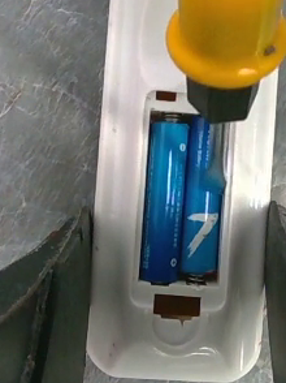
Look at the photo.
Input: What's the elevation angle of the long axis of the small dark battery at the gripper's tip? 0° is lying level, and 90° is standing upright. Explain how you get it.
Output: Ends: lower (158, 283); upper (171, 115)
Axis, upper to lower (right, down, forward): (-0.08, 0.99, 0.07)
Up: (0.00, 0.04, -1.00)
Result: 2°
